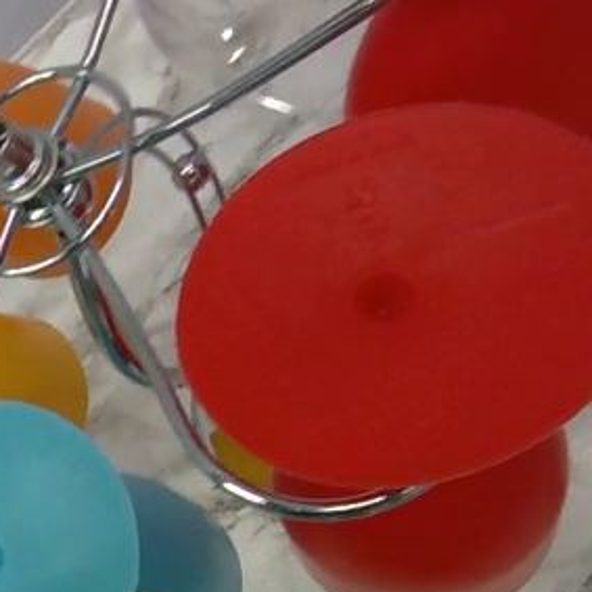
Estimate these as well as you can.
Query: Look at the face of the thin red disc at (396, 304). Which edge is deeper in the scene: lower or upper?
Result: The upper edge
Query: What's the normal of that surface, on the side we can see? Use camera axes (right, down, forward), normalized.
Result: x=-0.17, y=-0.44, z=-0.88
